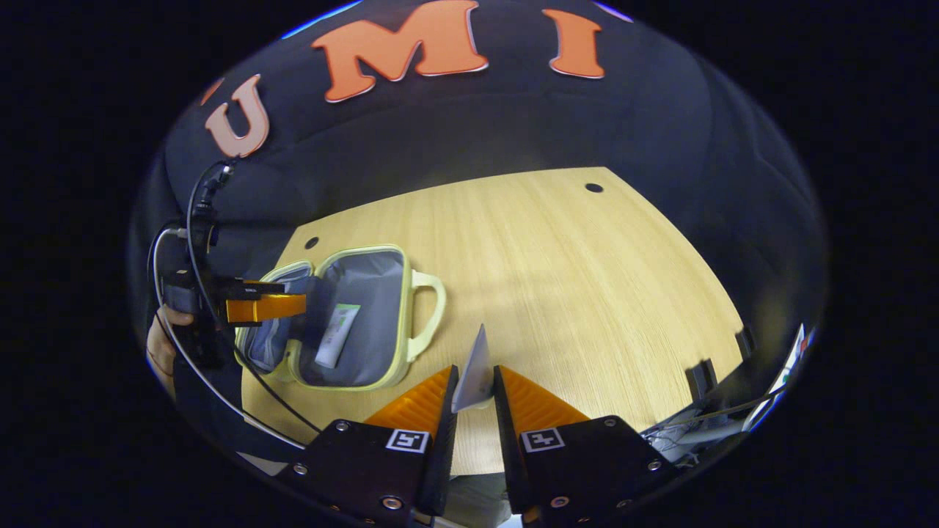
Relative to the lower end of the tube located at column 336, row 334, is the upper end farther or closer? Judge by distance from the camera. farther
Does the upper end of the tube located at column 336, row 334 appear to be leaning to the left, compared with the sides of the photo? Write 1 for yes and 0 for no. 0
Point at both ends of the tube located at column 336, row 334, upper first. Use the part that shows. column 350, row 301 and column 324, row 367
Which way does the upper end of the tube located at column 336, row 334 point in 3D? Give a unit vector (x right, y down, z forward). (0.01, -0.65, 0.76)
